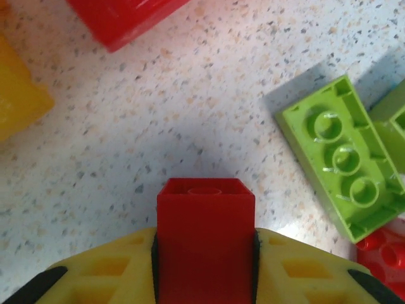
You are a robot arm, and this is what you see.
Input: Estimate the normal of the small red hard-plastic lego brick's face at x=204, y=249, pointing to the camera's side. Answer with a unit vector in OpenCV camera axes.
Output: x=0.04, y=0.00, z=-1.00
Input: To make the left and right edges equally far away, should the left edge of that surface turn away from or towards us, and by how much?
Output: Turn it away from us by 3 degrees.
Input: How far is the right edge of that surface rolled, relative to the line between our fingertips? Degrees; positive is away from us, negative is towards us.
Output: 4
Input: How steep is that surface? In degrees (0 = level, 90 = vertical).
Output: 3 degrees.
